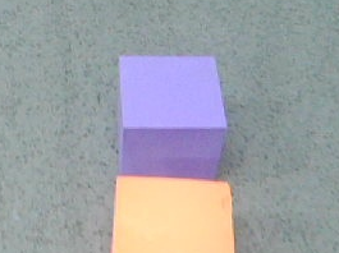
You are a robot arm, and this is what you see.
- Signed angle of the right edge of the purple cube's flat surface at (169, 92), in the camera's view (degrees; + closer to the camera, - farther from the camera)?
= -6
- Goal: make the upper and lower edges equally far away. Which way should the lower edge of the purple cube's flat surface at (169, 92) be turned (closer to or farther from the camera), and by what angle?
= Turn it farther from the camera by 47°
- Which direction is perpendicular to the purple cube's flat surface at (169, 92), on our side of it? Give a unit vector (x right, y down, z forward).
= [0.08, -0.69, -0.72]
